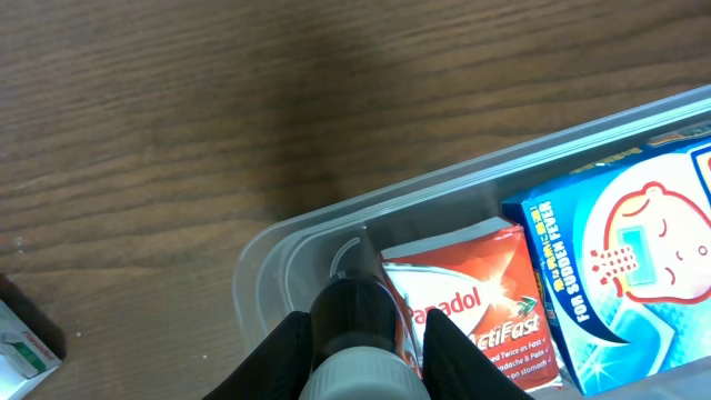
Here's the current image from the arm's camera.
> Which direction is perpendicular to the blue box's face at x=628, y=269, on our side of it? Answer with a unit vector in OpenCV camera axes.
[-0.01, -0.07, -1.00]
